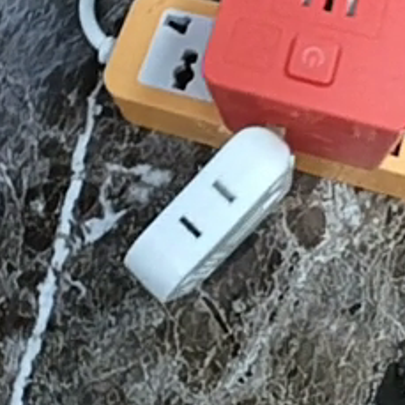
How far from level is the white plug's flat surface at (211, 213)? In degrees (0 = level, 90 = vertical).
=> 8 deg
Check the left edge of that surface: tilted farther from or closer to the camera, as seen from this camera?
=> farther
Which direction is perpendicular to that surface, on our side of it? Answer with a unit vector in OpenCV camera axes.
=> (-0.16, -0.07, -0.98)
